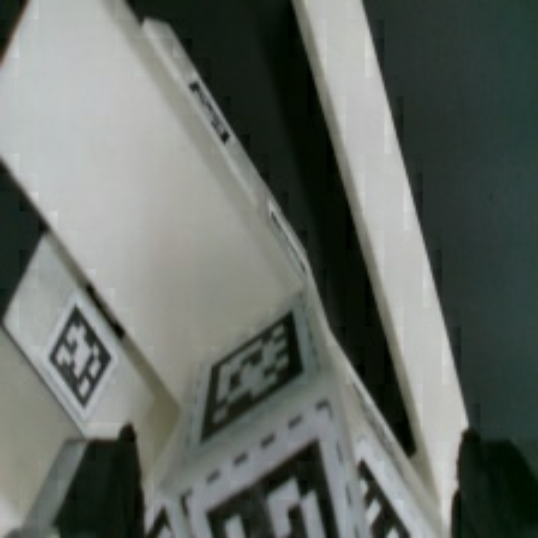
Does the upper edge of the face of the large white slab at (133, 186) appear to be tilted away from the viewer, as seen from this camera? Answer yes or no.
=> no
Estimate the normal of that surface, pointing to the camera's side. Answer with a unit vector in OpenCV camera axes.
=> (0.03, 0.27, -0.96)
